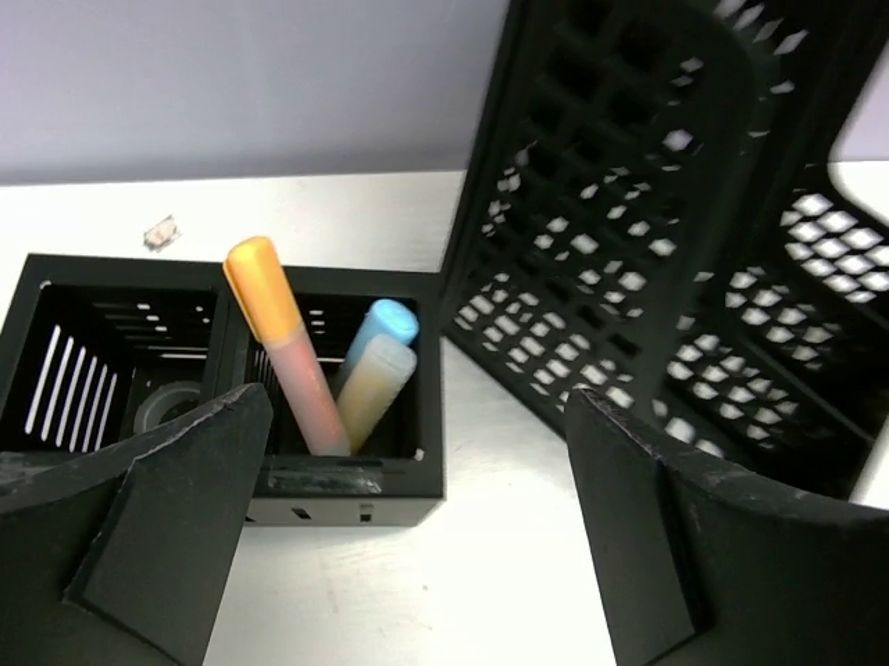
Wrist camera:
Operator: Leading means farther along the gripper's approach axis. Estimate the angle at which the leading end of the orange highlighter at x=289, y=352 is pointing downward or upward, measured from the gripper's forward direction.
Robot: 68° up
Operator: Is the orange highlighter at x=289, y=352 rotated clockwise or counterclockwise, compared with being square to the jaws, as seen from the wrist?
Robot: CCW
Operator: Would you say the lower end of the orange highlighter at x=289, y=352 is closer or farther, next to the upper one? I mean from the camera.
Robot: farther
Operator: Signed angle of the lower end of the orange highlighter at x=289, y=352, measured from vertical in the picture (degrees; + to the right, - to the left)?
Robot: 23
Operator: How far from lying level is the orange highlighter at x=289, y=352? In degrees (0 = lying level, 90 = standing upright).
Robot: 48°
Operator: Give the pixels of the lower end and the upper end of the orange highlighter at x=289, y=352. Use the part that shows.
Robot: x=335, y=460 and x=242, y=241
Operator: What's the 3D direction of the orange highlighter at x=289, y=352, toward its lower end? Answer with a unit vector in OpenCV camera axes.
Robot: [0.22, 0.86, 0.47]
